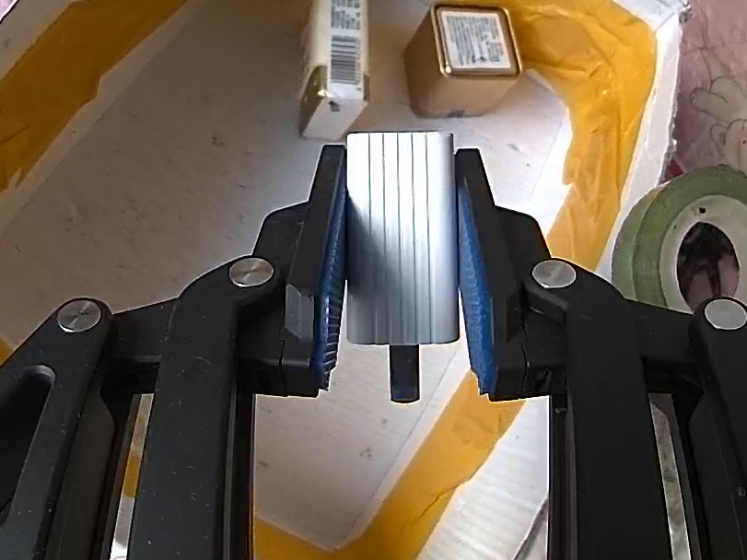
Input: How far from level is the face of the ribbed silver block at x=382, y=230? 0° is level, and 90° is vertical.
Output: 26 deg
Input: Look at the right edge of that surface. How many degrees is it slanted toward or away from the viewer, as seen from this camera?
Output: toward the viewer by 5 deg
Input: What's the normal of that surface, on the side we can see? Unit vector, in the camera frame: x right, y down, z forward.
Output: [-0.10, 0.17, -0.98]
